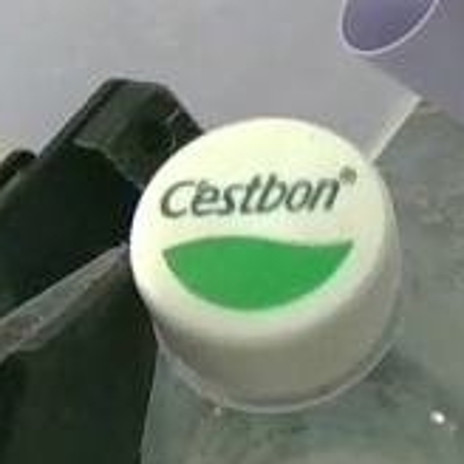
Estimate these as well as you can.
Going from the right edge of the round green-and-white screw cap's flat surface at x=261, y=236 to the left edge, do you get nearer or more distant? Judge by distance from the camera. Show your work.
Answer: Normal (right, down, forward): x=-0.18, y=-0.40, z=-0.90
Result: More distant
